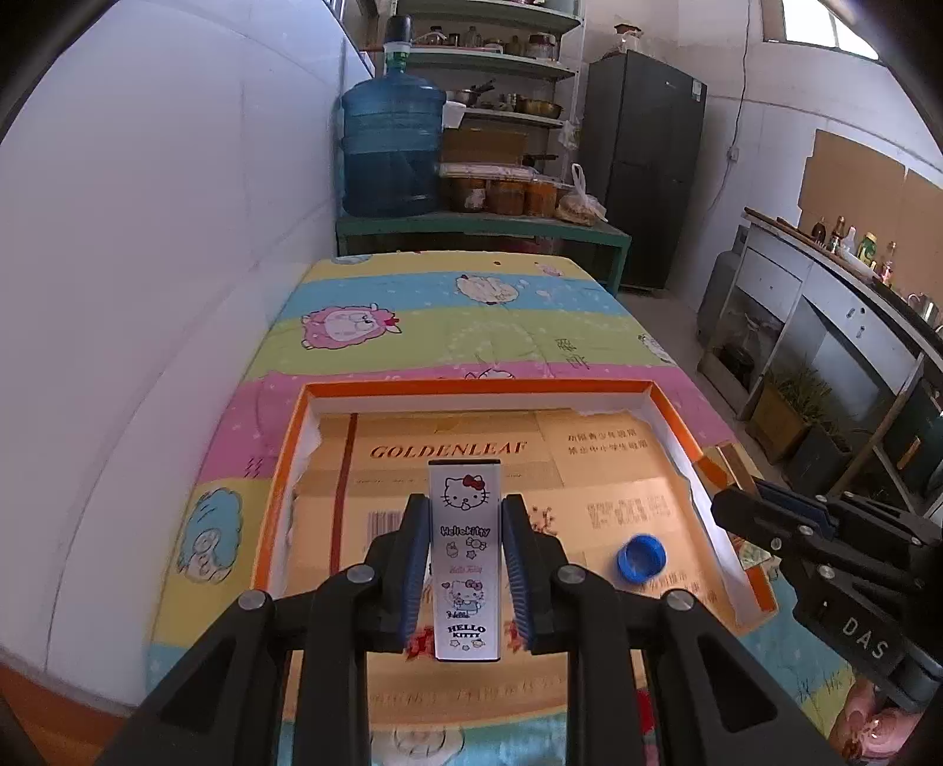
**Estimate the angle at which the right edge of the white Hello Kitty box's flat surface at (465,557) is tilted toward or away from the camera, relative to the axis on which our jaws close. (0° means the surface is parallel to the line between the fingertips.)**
2° away

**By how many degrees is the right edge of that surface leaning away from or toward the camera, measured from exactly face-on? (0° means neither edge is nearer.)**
2° away

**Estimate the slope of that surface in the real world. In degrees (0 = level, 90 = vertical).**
32°

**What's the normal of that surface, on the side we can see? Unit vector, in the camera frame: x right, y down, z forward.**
(0.06, -0.35, -0.93)

